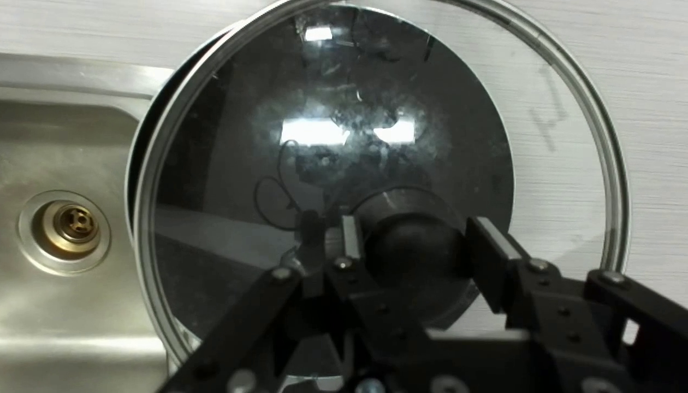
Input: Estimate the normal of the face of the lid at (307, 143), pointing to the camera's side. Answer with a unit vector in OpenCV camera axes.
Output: (0.09, 0.11, -0.99)
